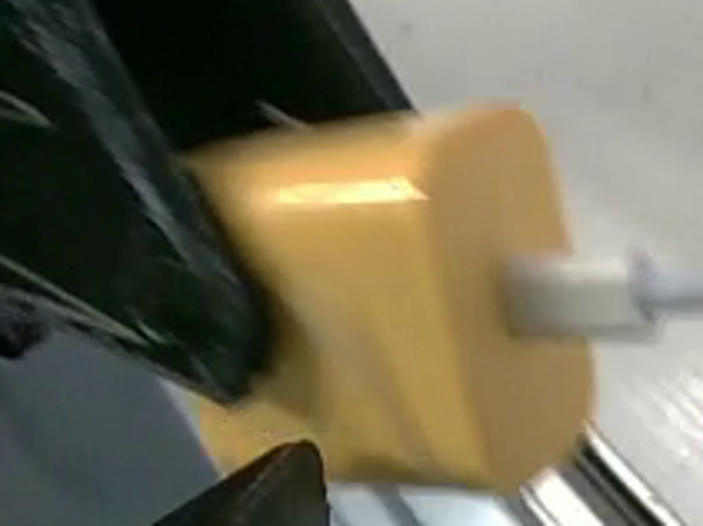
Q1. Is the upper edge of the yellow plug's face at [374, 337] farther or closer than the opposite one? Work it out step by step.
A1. Normal (right, down, forward): [-0.57, 0.34, -0.74]
Result: closer

